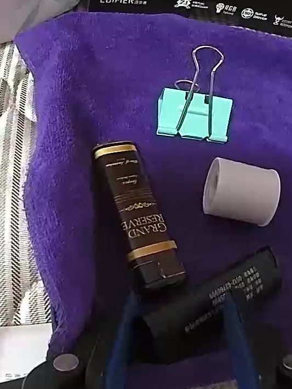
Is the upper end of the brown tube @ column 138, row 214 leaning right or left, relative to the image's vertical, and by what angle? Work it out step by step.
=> Ends: upper column 112, row 140; lower column 166, row 288
Result: left by 20°
